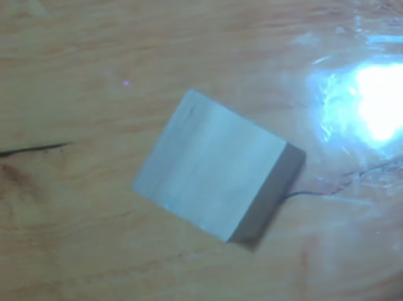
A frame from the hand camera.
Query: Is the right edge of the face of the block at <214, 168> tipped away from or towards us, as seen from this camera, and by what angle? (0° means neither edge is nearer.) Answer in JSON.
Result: {"direction": "towards", "degrees": 17}
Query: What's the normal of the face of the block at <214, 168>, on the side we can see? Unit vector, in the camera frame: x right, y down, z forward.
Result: x=-0.31, y=-0.07, z=-0.95
